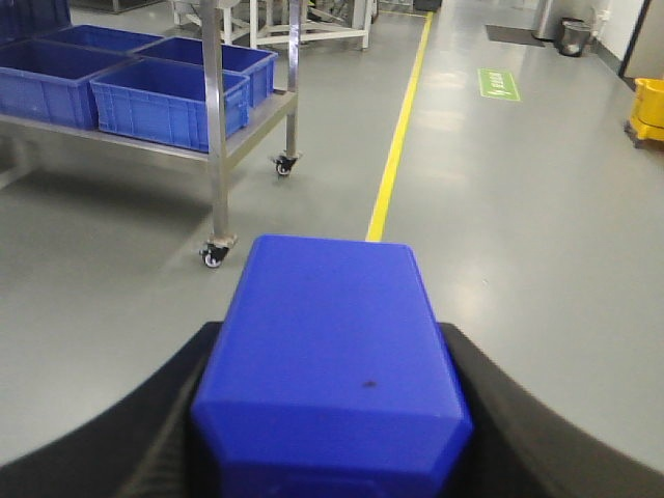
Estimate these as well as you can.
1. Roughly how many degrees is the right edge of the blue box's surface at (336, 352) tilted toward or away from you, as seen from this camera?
6 degrees away
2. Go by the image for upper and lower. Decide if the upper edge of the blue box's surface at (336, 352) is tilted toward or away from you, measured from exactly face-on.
Away
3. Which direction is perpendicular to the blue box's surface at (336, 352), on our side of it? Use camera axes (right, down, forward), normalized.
(0.07, -0.87, -0.49)
